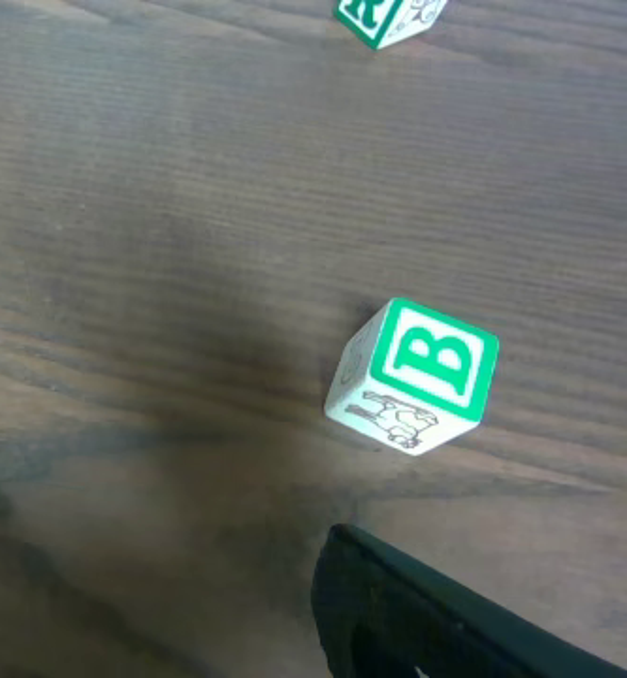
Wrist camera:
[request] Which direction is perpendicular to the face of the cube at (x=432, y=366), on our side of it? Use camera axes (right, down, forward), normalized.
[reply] (0.35, -0.42, -0.84)
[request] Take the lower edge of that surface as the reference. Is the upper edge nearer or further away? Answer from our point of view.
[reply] further away
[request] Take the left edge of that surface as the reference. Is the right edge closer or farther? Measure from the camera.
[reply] farther
